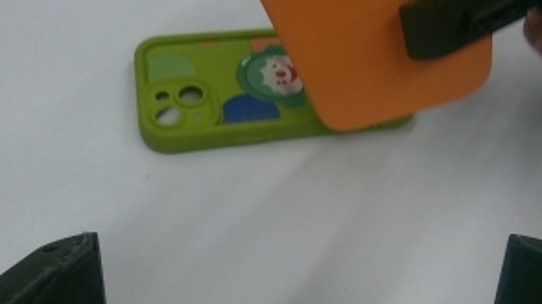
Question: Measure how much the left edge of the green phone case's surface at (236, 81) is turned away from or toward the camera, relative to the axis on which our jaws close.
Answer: 5° toward the camera.

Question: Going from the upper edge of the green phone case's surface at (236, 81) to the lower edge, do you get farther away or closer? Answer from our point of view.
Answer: Closer.

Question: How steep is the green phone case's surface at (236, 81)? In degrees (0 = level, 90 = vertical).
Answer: 2°.

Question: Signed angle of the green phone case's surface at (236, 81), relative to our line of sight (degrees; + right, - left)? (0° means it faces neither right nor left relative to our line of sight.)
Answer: 3

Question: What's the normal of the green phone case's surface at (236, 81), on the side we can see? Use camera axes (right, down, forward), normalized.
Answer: (0.10, -0.63, -0.77)

